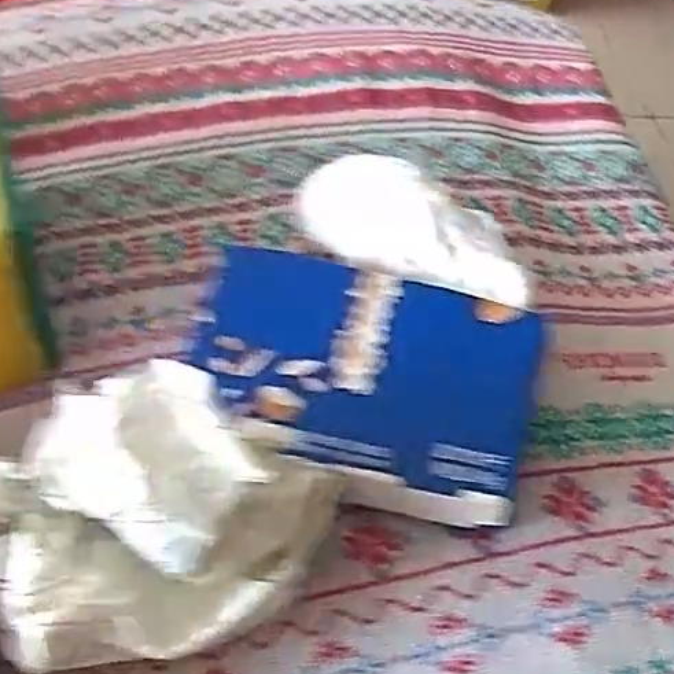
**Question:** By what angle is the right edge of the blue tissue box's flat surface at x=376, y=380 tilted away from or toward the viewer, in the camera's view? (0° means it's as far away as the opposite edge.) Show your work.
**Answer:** Normal (right, down, forward): [-0.01, -0.54, -0.84]
Result: Away by 2 degrees.

